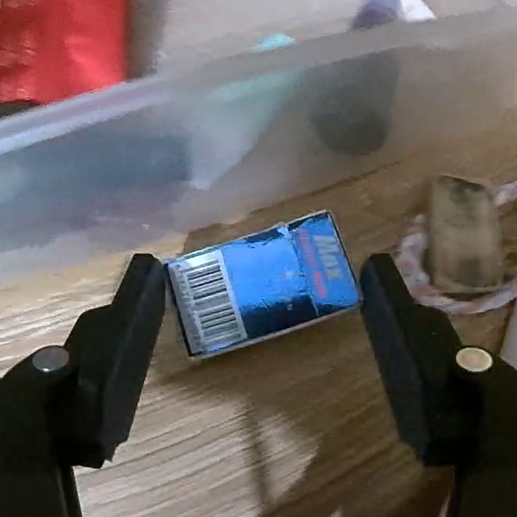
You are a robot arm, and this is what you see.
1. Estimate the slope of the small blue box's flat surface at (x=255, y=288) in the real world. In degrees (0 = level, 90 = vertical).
17°
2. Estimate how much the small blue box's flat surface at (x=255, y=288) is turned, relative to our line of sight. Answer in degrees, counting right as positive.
-6
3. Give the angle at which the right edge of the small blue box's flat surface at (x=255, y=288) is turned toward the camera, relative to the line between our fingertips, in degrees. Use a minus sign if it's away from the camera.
6
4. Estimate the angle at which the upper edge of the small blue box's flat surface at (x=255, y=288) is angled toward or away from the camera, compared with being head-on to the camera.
6° away
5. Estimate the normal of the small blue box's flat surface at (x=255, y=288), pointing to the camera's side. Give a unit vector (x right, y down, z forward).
(-0.10, -0.17, -0.98)
